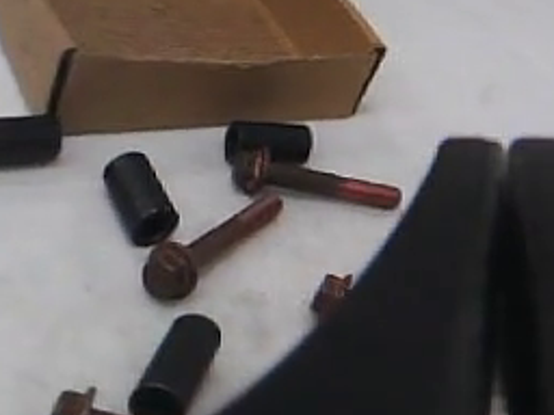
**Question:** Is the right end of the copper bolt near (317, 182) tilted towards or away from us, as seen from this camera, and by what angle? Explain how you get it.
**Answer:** Ends: right (400, 200); left (233, 164)
Axis, left to right (right, down, forward): x=0.92, y=0.21, z=0.32
Result: 21 degrees away

